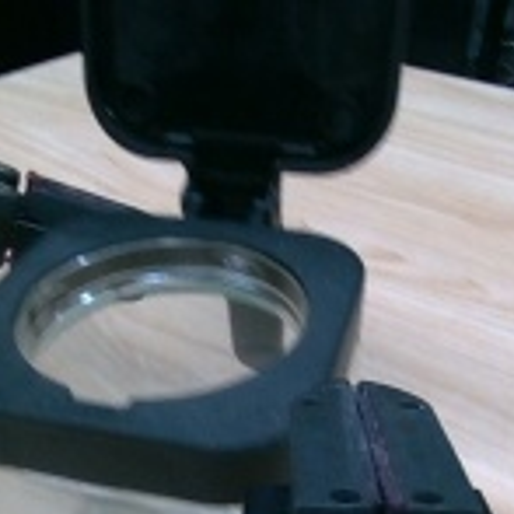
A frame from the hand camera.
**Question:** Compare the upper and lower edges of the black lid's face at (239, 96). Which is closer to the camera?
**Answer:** upper

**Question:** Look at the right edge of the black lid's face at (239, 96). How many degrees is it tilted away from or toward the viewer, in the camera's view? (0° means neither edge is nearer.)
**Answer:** 7 deg toward

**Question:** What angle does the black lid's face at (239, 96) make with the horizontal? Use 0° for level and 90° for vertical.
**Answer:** 86 deg

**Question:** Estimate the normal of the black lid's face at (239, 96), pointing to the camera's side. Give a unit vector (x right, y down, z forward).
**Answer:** (-0.10, 0.42, -0.90)

